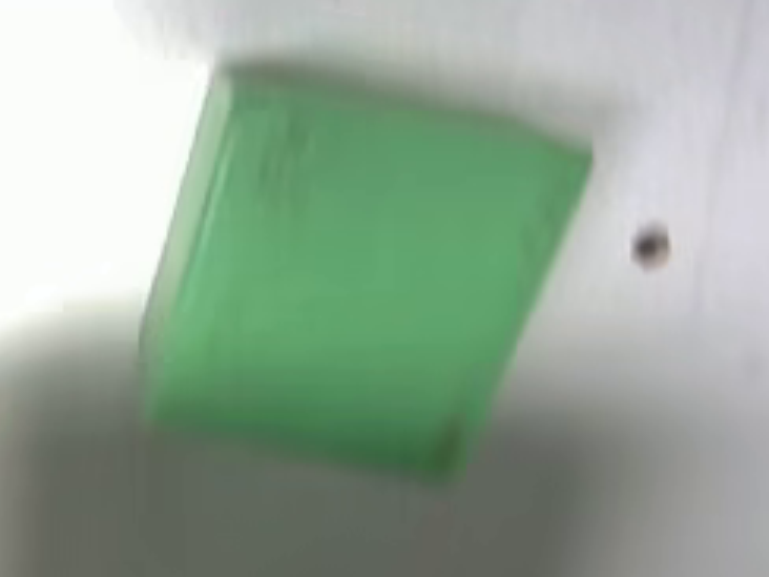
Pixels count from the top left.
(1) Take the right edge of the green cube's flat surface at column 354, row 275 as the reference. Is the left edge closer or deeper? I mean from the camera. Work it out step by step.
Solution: Normal (right, down, forward): (0.20, 0.19, -0.96)
Result: closer
